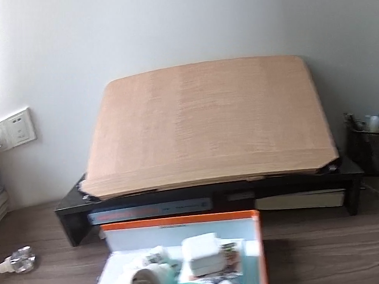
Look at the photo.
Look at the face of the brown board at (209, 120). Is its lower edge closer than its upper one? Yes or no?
yes
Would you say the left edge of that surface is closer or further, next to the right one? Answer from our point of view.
further
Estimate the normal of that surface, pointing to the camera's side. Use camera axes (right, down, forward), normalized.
(-0.20, -0.58, -0.79)
